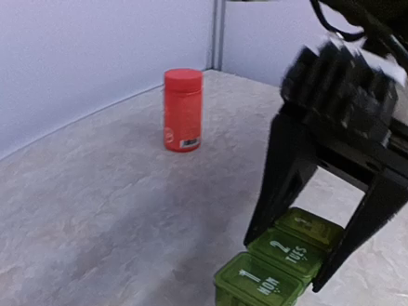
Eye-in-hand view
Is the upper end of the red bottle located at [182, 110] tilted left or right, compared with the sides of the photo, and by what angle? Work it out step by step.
Ends: upper [185, 69]; lower [180, 152]
Result: 4 degrees right
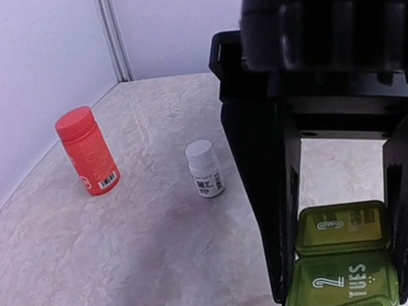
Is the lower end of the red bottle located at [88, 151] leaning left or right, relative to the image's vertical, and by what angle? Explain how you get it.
Ends: lower [108, 191]; upper [70, 111]
Result: 25 degrees right
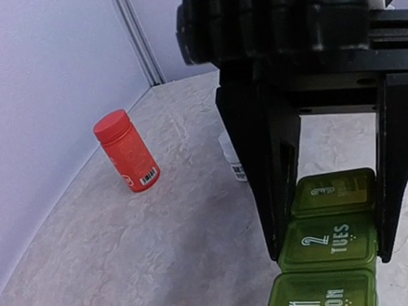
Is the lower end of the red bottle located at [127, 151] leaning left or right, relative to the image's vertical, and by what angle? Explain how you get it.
Ends: lower [151, 186]; upper [105, 116]
Result: 33 degrees right
